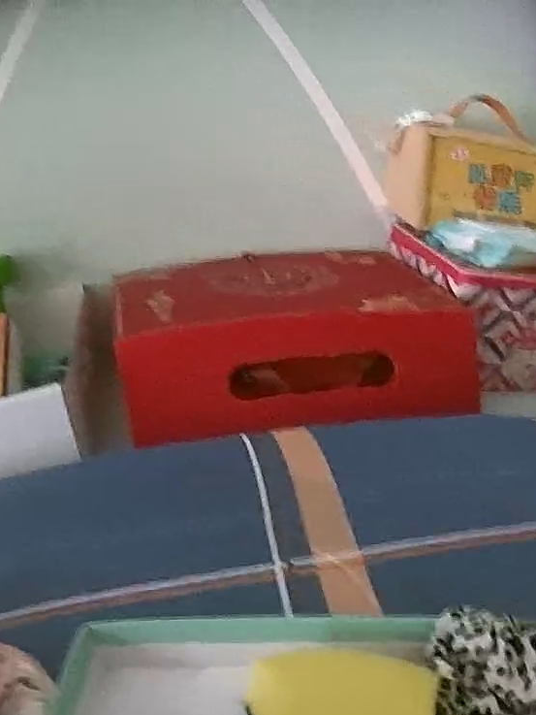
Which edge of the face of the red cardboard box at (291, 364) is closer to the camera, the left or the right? left
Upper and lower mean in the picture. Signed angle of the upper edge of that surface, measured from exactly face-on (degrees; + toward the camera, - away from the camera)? 1
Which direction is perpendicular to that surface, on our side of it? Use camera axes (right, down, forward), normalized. [0.20, 0.01, -0.98]
